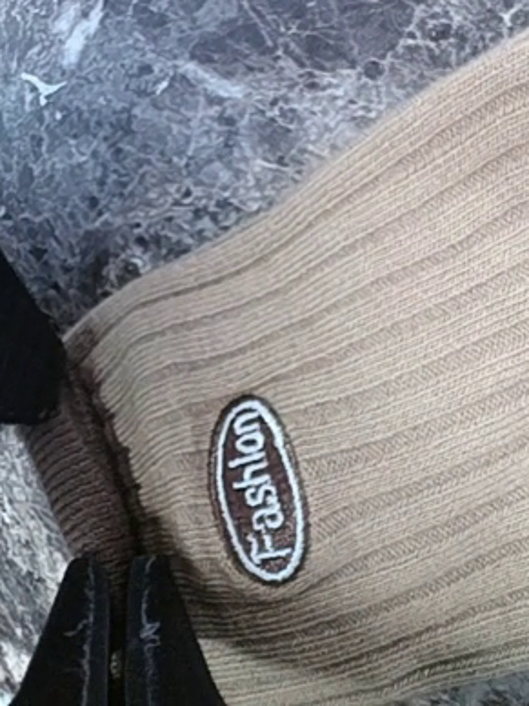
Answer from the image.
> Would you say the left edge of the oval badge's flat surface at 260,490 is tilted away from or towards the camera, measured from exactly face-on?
Away from the camera.
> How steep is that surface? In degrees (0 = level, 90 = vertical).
3 degrees.
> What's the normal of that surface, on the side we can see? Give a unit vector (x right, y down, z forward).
x=-0.47, y=-0.12, z=-0.88
